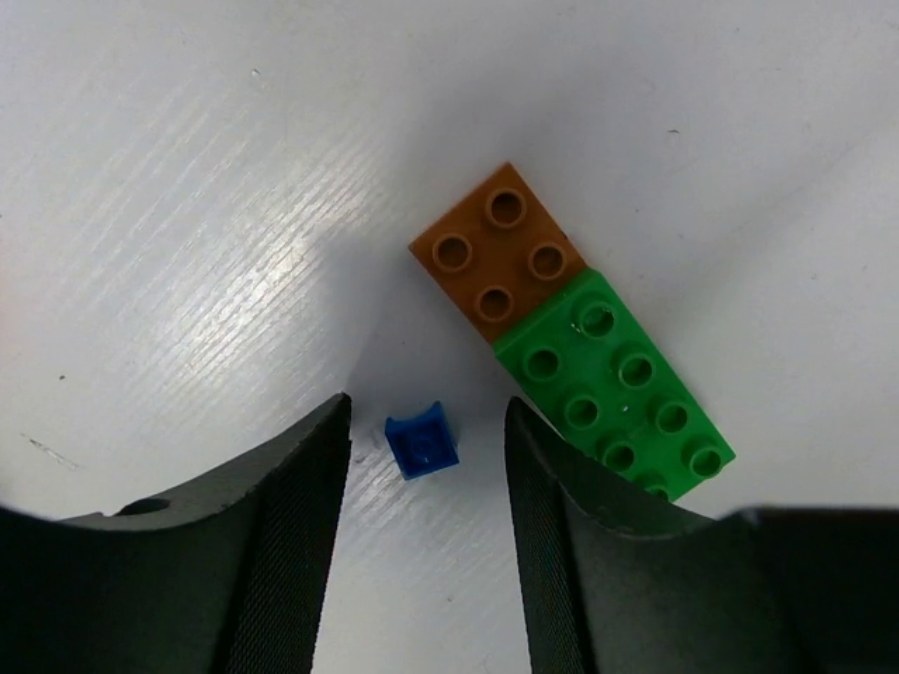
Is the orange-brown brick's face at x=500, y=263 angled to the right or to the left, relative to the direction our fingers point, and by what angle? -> 3 degrees left
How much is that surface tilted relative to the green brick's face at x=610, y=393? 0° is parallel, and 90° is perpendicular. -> 6 degrees
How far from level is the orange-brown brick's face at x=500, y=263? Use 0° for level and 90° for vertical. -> 8 degrees
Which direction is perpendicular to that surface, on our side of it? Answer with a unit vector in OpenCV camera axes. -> [-0.04, 0.17, -0.98]
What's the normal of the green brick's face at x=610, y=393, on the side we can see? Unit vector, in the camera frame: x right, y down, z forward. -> [0.03, 0.25, -0.97]
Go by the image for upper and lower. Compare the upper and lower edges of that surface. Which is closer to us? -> upper
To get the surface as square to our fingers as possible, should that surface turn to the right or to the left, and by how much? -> turn it 3 degrees left
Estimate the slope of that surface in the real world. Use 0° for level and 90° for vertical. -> 2 degrees
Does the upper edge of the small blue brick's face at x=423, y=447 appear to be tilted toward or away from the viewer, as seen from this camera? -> toward
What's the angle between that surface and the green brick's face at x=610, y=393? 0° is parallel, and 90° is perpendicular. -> 1 degree
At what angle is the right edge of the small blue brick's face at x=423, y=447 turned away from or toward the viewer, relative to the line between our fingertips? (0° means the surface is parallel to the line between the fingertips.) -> 1 degree away
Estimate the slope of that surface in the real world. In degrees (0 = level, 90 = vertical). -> 3 degrees
